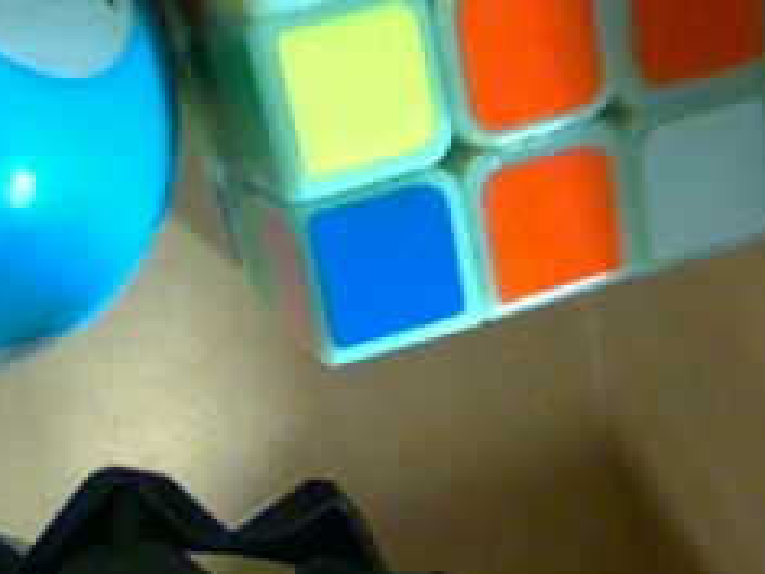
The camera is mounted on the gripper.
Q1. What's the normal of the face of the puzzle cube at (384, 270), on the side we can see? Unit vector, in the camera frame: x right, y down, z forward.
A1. x=0.30, y=0.21, z=-0.93

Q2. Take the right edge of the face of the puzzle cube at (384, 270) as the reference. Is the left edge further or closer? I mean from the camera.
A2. closer

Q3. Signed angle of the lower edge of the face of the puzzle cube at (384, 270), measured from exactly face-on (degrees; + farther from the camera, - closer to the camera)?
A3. 12

